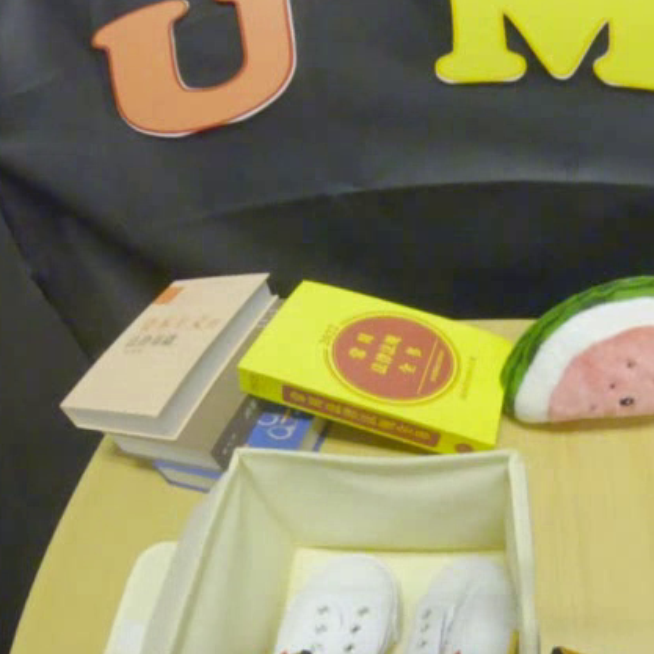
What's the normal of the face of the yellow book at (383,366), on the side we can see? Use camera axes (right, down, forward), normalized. [0.11, -0.72, -0.69]
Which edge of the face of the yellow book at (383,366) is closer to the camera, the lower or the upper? the lower edge
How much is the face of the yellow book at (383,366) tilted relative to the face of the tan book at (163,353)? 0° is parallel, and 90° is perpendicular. 23°
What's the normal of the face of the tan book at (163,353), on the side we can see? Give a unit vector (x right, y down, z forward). [-0.26, -0.78, -0.57]
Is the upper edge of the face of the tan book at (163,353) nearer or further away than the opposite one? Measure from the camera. further away
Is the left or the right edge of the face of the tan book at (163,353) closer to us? the right edge
